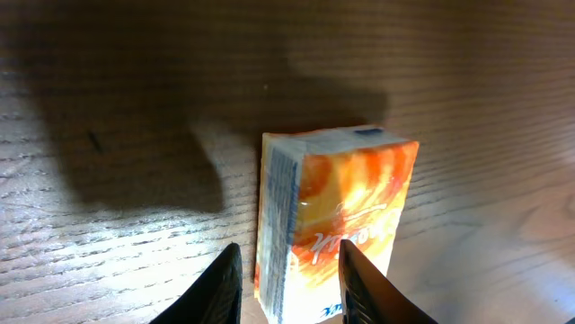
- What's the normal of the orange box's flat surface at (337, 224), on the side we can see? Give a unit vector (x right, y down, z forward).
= x=0.45, y=0.35, z=-0.82
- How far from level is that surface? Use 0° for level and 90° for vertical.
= 2 degrees.
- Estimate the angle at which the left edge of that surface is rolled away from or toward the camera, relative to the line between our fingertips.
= 27 degrees toward the camera.
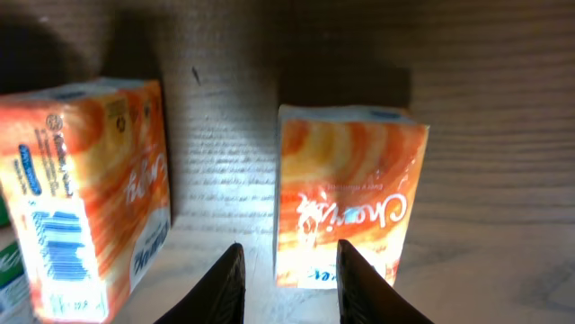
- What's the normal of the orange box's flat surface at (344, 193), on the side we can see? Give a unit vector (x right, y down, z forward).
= x=0.02, y=0.33, z=-0.94
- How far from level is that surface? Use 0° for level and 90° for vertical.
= 3 degrees.
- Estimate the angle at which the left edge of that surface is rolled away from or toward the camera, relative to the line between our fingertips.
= 1 degree toward the camera.
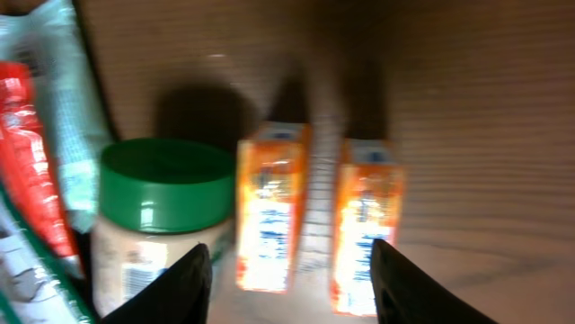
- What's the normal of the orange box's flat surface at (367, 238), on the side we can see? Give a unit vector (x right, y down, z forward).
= x=-0.09, y=0.25, z=-0.96
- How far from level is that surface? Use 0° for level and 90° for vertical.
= 3 degrees.
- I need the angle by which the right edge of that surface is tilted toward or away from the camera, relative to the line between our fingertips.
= 5 degrees toward the camera.
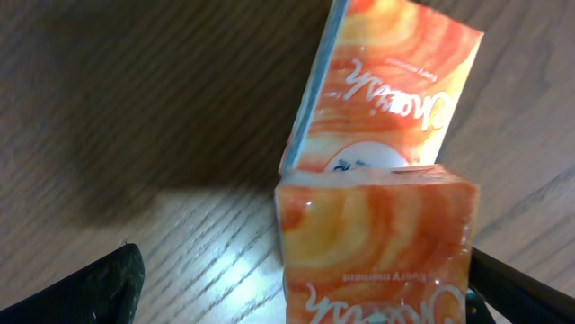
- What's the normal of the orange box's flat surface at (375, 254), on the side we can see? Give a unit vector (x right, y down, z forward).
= x=-0.04, y=0.13, z=-0.99
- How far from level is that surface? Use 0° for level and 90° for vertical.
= 11 degrees.
